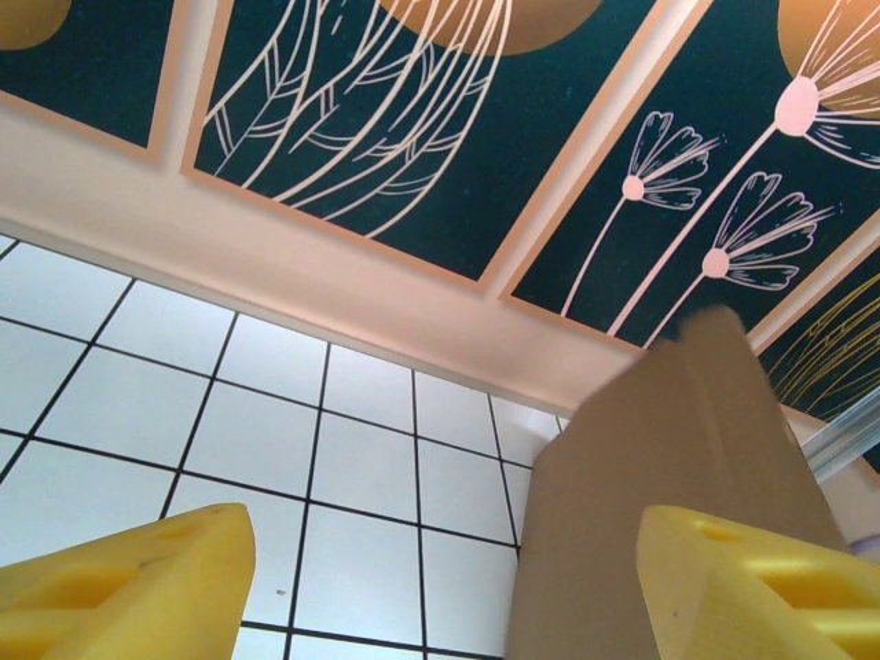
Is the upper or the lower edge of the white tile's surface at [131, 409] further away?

the upper edge

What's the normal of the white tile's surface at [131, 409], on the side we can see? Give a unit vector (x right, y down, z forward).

x=0.45, y=-0.71, z=-0.54

